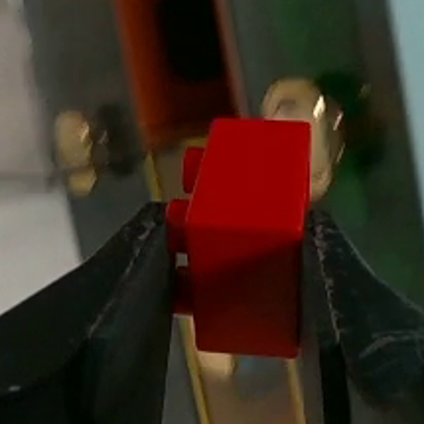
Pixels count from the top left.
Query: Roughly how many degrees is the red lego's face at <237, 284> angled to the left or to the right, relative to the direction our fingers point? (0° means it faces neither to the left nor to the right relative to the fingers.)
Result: left by 8°
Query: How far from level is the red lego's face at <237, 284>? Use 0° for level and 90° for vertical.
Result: 61°
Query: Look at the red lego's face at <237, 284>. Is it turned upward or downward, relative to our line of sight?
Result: down
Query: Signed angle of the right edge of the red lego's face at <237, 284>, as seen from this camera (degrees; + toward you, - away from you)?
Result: 13
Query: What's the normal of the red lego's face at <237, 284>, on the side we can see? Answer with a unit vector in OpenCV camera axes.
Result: [-0.19, 0.63, -0.75]
